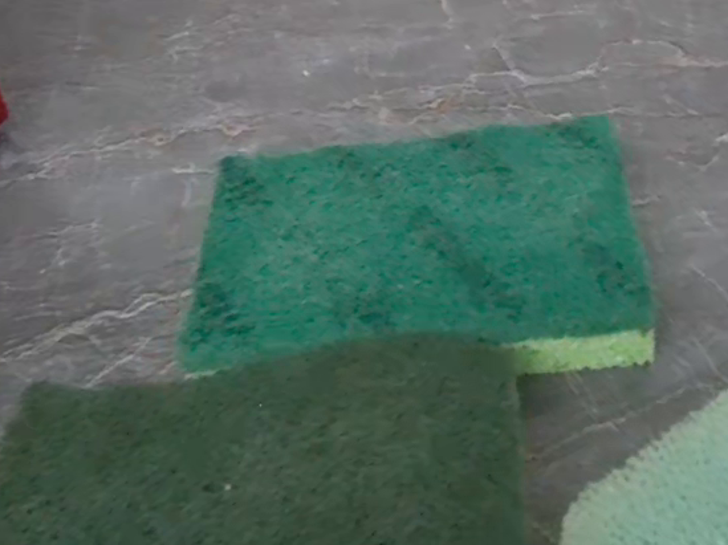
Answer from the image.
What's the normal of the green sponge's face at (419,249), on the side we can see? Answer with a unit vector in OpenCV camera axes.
x=-0.15, y=-0.66, z=-0.74
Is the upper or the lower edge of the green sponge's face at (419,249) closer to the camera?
lower
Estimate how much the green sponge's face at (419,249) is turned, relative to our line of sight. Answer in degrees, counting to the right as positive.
-8
